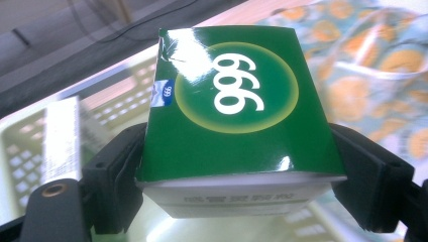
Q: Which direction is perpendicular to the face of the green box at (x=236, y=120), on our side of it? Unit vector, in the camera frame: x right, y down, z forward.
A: (-0.02, -0.49, -0.87)
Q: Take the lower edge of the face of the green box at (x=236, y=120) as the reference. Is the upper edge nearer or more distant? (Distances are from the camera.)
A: More distant.
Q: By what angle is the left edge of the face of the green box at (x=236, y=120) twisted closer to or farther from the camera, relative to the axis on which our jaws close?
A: 1° farther.
